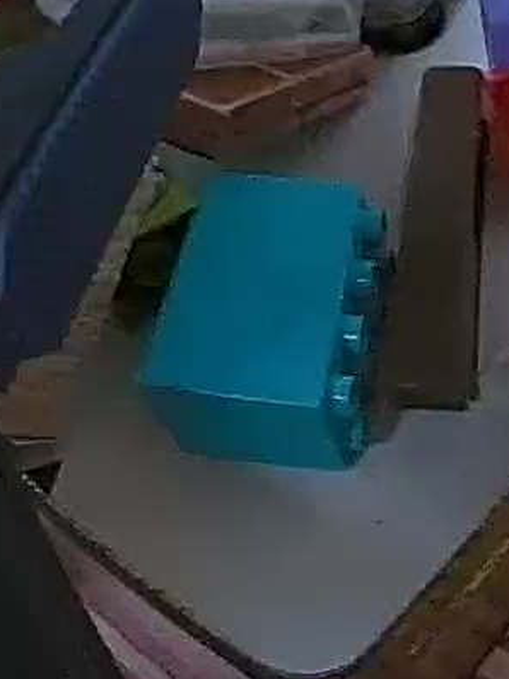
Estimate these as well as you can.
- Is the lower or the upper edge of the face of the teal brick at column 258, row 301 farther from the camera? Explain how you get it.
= Normal (right, down, forward): x=-0.23, y=-0.52, z=-0.82
Result: upper
